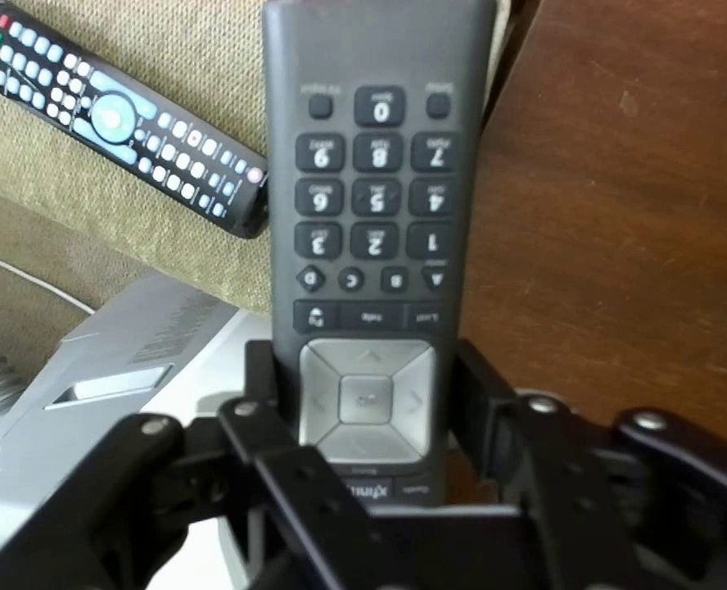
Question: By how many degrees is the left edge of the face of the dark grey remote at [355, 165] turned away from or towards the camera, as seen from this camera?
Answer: towards by 4°

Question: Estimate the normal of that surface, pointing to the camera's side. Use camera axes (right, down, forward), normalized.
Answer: (0.07, 0.32, -0.94)

